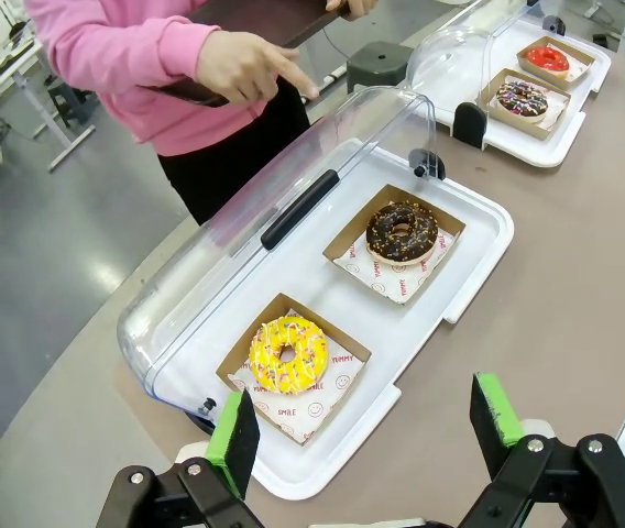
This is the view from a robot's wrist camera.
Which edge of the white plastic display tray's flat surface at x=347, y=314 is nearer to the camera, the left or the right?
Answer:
Right.
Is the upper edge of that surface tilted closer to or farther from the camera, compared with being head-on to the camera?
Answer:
Farther.
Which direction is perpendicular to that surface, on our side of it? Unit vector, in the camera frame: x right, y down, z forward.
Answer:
x=-0.23, y=-0.49, z=-0.84
